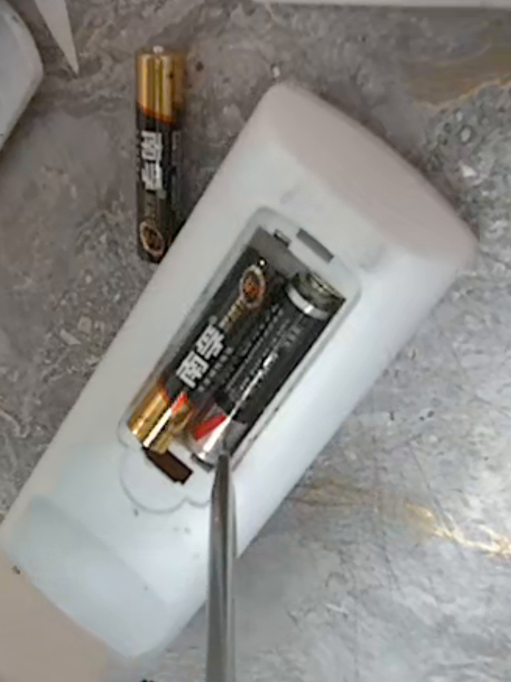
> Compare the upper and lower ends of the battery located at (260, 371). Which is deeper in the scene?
The lower end.
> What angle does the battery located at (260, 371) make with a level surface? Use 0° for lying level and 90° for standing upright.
12°.
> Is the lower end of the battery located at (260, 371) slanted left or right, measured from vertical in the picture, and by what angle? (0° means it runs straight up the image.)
36° left.
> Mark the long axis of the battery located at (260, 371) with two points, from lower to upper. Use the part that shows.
(197, 457) and (323, 283)
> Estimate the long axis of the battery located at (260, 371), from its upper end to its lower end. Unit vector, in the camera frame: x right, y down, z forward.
(-0.56, 0.74, 0.37)
